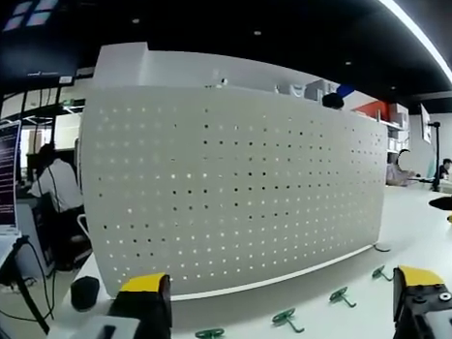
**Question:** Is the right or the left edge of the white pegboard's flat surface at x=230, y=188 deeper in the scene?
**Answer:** the right edge

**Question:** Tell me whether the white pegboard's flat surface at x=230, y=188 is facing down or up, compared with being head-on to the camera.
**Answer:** down

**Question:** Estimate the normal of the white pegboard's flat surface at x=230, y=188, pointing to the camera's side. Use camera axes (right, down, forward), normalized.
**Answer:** x=0.25, y=0.07, z=-0.97

